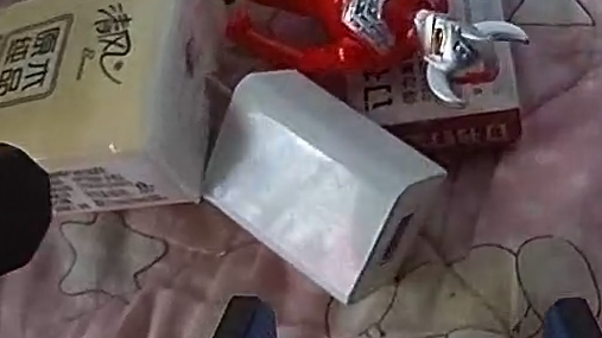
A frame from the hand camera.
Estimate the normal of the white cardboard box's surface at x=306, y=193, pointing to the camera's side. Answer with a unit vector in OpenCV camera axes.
x=-0.54, y=0.14, z=-0.83

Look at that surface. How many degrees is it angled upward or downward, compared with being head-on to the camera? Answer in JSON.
{"direction": "down", "degrees": 12}

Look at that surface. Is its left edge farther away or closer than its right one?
farther away

